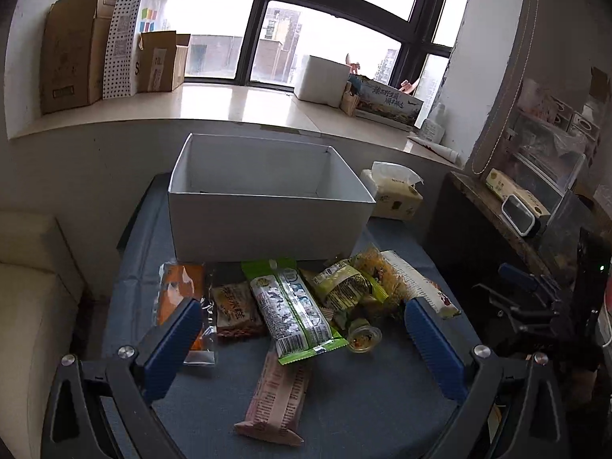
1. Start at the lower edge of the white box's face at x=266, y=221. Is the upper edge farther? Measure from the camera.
no
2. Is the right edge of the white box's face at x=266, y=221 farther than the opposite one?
yes
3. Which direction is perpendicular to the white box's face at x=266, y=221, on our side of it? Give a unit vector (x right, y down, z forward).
(0.26, 0.67, -0.70)
